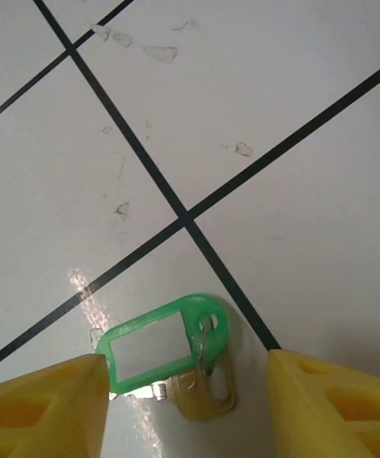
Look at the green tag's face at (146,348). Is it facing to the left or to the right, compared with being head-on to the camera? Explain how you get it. Normal (right, down, forward): x=-0.29, y=-0.24, z=-0.93
Result: left
